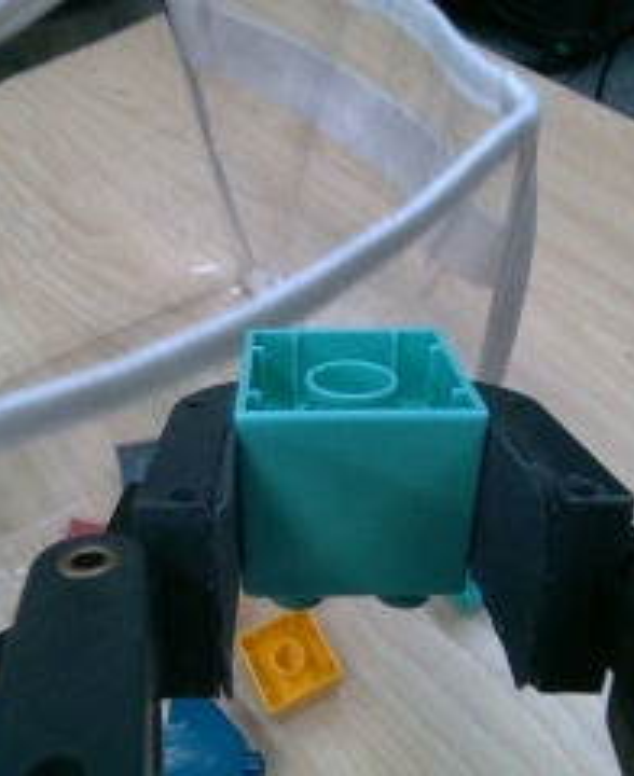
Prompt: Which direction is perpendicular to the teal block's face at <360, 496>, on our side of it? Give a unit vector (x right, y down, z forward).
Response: x=0.04, y=0.33, z=-0.94

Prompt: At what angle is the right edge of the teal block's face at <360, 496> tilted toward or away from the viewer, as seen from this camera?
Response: 6 degrees away

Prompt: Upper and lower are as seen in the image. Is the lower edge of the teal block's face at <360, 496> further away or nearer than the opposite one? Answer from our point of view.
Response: further away

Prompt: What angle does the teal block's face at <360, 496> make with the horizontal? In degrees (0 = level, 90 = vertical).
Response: 56 degrees

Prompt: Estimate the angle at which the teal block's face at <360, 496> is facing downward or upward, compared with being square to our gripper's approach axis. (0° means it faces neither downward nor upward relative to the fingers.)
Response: 2 degrees down

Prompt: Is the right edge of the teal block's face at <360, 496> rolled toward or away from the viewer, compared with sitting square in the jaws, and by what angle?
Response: 0 degrees

